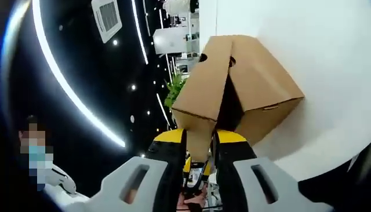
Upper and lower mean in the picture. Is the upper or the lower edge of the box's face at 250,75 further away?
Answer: The upper edge.
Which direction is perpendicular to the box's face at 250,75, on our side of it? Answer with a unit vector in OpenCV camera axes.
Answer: x=-0.06, y=-0.53, z=-0.85
